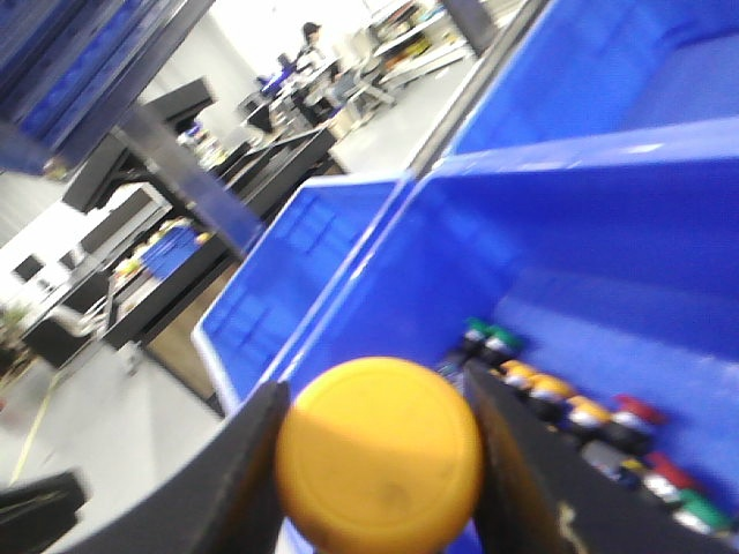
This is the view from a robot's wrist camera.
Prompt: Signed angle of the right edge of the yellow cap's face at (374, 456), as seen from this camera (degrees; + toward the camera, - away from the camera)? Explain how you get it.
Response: Normal (right, down, forward): (0.02, -0.57, -0.82)
Result: -1

